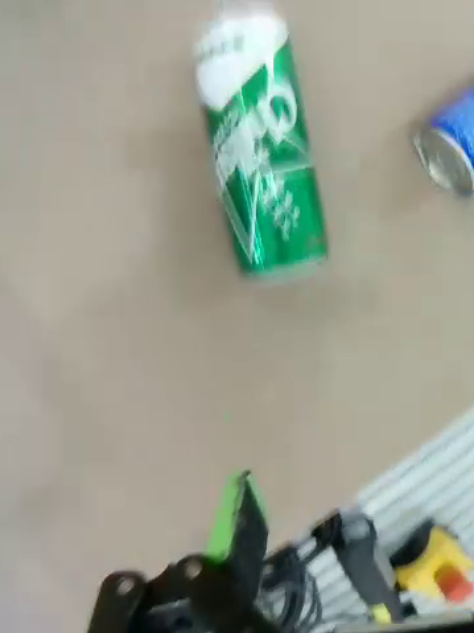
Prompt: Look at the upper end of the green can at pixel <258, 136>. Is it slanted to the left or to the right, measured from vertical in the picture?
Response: left

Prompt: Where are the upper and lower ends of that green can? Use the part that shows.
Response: <234, 4> and <286, 269>

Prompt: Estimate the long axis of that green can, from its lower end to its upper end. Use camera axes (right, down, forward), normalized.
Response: [-0.26, -0.94, -0.23]

